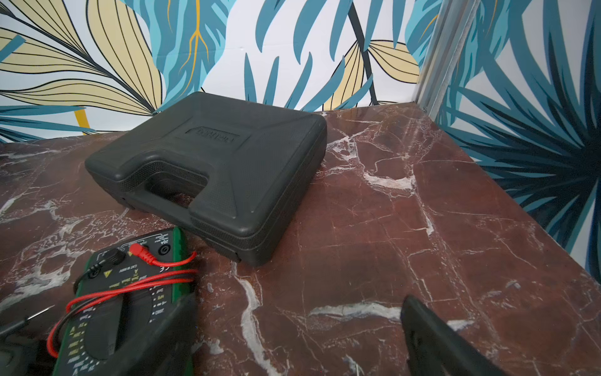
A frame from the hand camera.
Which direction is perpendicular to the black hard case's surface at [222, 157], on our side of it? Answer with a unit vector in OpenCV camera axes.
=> [-0.04, -0.68, -0.73]
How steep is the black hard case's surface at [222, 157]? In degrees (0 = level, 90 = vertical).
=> 1°
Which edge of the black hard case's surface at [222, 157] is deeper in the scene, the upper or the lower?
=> The upper edge
